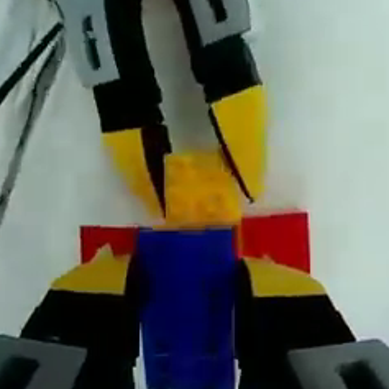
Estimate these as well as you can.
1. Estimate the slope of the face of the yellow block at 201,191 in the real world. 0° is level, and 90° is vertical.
5 degrees.
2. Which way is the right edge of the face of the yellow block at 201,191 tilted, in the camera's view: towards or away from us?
Towards.
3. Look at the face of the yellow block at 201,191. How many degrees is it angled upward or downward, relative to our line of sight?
5 degrees down.
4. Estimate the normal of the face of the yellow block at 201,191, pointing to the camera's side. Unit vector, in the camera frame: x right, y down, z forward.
(-0.23, 0.09, -0.97)
